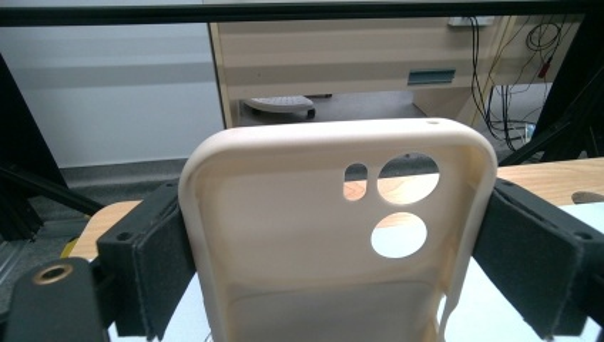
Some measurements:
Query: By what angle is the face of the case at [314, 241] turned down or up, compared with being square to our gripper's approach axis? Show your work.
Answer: Normal (right, down, forward): x=0.08, y=0.39, z=-0.92
Fingers: x=0.00, y=-0.30, z=0.95
Result: Down by 6°.
